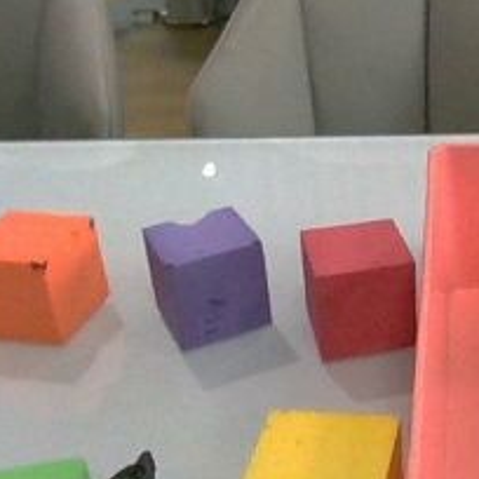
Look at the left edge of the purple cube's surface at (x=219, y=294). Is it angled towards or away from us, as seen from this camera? Towards us
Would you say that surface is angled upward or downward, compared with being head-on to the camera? Downward
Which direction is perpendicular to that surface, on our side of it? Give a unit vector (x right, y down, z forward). x=0.35, y=0.43, z=-0.83
